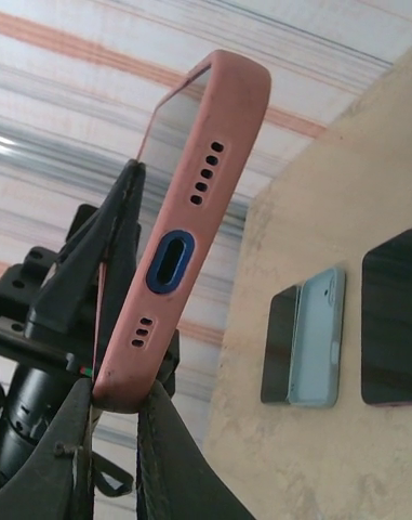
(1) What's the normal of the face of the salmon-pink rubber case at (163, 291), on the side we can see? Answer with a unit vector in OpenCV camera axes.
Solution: x=0.19, y=0.32, z=-0.93
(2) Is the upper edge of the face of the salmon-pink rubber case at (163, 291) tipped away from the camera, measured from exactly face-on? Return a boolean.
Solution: false
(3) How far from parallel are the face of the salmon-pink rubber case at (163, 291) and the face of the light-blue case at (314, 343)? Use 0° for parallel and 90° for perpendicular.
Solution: 88°
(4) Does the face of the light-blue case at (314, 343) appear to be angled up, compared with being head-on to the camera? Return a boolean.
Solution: true
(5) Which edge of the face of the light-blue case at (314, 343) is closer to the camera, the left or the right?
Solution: right
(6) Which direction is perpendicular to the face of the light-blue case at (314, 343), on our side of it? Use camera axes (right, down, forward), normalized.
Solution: x=-0.92, y=-0.30, z=-0.26
